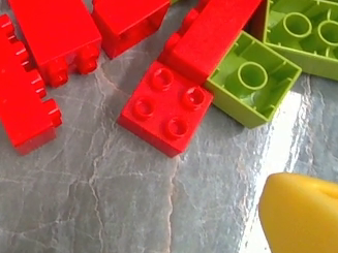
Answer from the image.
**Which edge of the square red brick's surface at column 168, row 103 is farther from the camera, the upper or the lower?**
The upper edge.

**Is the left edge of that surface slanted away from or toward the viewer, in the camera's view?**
Toward.

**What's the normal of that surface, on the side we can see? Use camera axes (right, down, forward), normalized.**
[0.21, -0.14, -0.97]

